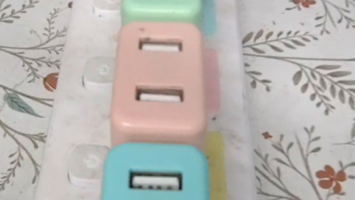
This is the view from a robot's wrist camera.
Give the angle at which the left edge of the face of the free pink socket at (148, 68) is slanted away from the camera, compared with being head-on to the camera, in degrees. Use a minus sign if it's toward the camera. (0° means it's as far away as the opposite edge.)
0
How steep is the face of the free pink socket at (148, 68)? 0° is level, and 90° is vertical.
1°
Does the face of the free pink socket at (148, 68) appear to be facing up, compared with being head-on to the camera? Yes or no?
Yes
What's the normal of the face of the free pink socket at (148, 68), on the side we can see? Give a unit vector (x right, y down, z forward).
[0.05, -0.65, -0.76]
